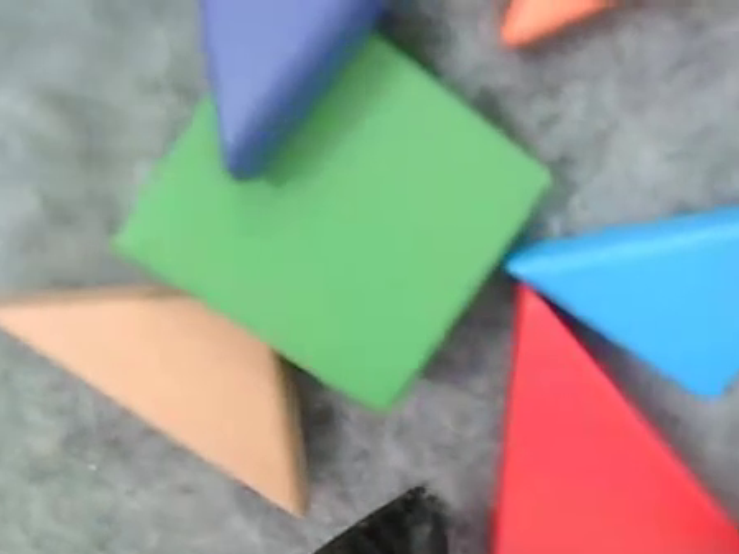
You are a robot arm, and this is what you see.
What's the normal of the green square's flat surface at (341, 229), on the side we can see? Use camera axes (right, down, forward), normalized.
(0.02, 0.07, -1.00)
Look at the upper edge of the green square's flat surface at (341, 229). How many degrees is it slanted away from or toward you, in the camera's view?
toward by 1 deg
